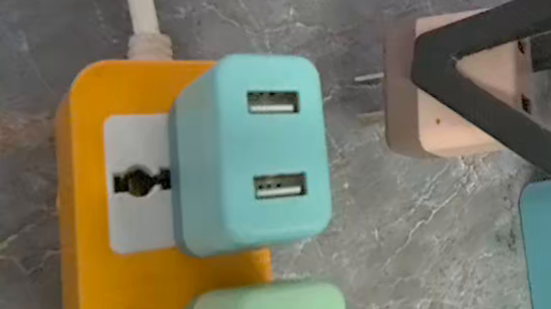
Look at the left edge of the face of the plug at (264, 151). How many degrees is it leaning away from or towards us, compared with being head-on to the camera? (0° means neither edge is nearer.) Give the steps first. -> Normal (right, down, forward): (0.34, -0.15, -0.93)
Result: 19° towards.
